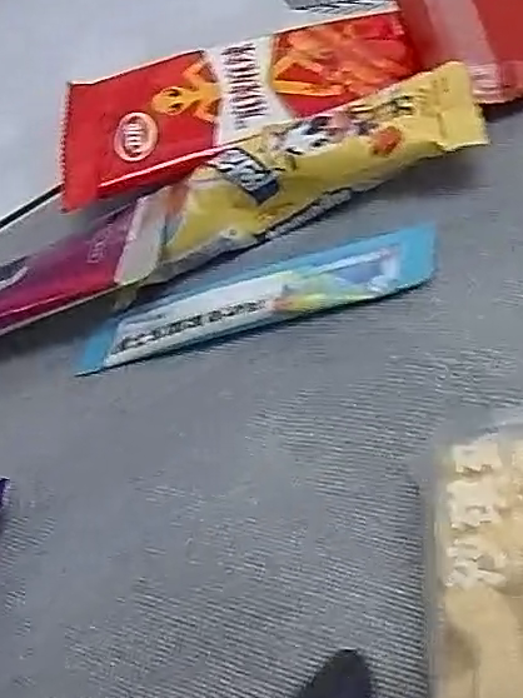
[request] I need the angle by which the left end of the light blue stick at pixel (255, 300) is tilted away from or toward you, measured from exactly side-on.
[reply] 21 degrees away
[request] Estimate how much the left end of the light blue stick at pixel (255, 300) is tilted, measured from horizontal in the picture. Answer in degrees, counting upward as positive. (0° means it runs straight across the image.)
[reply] -16
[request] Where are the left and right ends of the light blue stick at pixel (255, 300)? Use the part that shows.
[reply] (74, 357) and (439, 249)
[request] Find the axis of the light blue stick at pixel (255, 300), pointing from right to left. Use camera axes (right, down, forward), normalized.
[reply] (-0.90, 0.24, 0.35)
